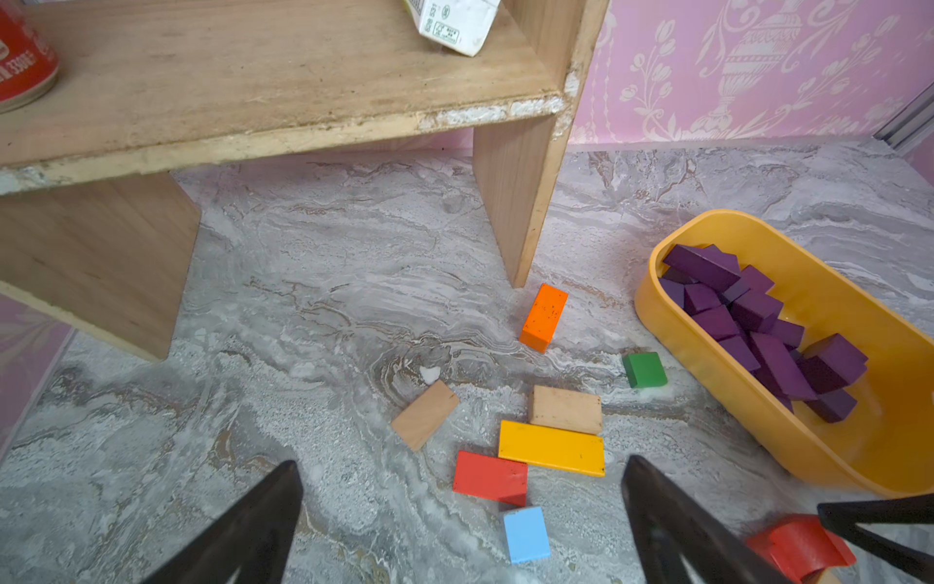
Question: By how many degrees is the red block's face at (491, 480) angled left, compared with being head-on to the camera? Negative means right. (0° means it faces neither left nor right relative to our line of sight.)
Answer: -5

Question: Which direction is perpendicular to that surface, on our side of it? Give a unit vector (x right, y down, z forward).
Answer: [0.01, -0.50, -0.87]

